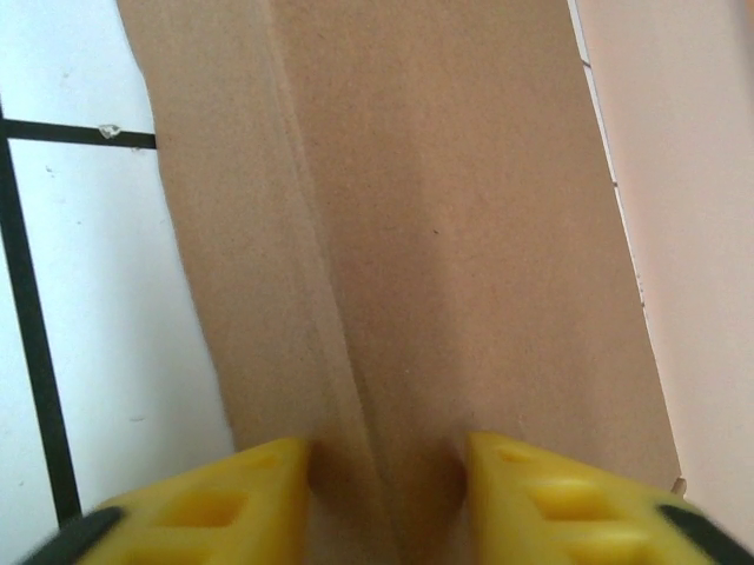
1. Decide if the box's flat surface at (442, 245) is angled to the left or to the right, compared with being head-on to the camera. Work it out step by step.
Normal (right, down, forward): [0.68, -0.17, -0.71]
Result: Right.
